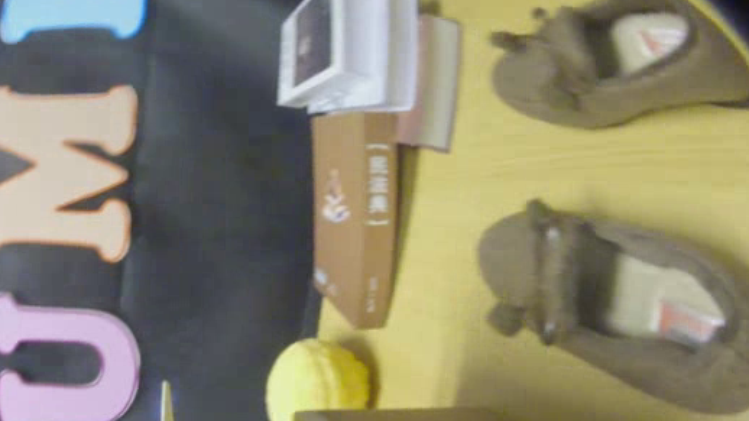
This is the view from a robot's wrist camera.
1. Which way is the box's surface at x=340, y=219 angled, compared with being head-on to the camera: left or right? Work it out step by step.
Normal (right, down, forward): x=-0.91, y=0.00, z=-0.41
Result: left
